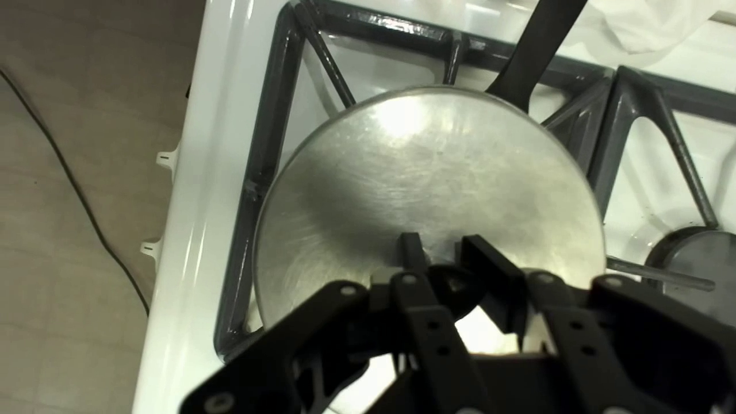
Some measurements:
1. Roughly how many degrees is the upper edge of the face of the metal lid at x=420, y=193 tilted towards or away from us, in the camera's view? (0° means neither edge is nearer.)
2 deg towards.
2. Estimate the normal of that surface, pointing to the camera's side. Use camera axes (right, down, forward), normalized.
[0.04, 0.06, -1.00]
